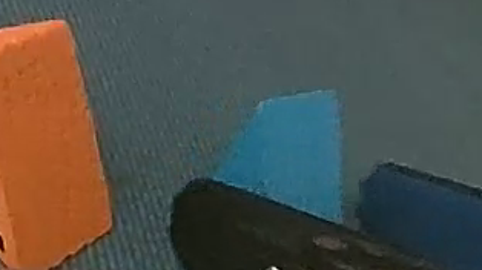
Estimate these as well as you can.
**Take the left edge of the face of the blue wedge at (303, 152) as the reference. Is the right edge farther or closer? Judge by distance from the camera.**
Farther.

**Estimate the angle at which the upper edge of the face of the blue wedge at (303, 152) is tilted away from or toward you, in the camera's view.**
2° away.

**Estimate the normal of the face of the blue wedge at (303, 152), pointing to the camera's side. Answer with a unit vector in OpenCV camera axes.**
[0.63, -0.05, -0.77]

